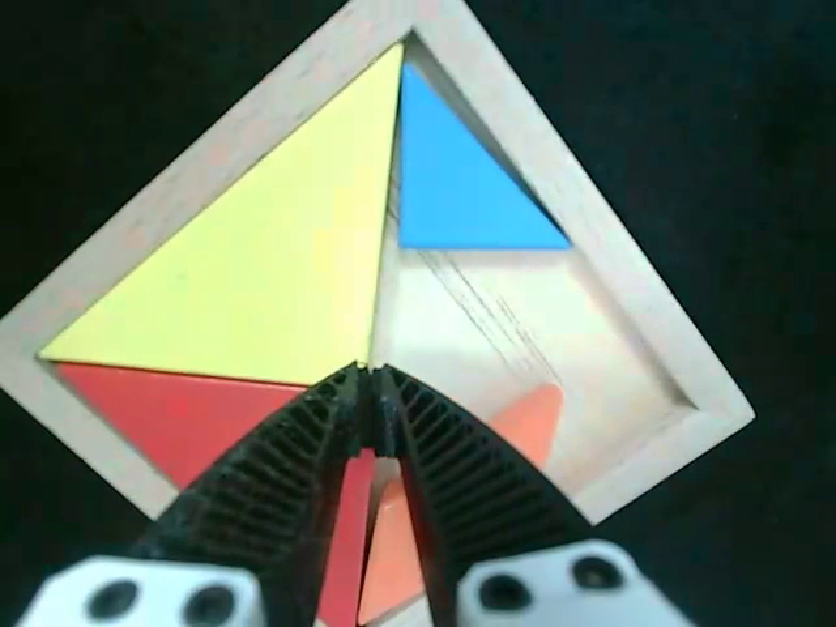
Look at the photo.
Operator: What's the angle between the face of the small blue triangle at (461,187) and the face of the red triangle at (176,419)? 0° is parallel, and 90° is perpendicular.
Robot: 4 deg.
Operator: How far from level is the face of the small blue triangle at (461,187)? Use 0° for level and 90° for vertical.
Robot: 5 deg.
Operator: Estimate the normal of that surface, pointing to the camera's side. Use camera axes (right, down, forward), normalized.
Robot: [0.04, 0.20, -0.98]
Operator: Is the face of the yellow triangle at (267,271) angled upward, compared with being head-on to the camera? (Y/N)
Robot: N
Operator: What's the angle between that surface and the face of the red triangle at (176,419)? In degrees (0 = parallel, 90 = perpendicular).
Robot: 2 deg.
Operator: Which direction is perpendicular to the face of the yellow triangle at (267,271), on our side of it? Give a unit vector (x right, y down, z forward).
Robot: [0.04, 0.25, -0.97]
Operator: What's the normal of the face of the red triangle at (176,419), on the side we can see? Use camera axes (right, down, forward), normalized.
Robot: [0.04, 0.27, -0.96]
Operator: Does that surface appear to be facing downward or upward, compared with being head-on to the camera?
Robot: Down.
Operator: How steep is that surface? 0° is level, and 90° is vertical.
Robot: 2 deg.
